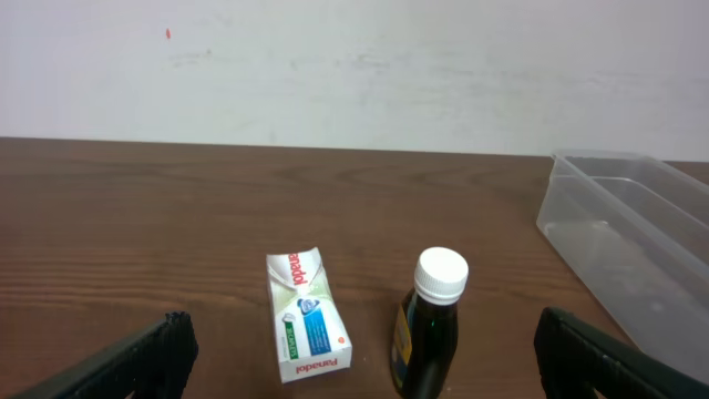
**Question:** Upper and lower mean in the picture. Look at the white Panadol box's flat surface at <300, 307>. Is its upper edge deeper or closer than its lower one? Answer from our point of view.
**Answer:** deeper

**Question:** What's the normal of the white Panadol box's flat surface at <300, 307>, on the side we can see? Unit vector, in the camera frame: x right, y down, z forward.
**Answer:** [-0.02, -0.84, -0.54]

